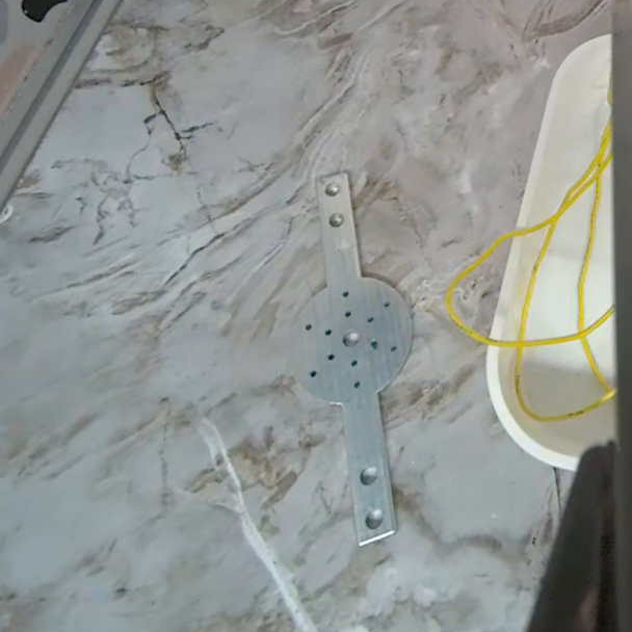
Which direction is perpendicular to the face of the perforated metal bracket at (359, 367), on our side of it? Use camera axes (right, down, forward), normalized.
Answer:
x=-0.25, y=-0.25, z=-0.94
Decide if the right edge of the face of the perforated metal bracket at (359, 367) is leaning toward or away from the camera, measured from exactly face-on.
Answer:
Toward.
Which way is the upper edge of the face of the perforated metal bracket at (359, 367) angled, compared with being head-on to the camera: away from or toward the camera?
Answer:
Away.
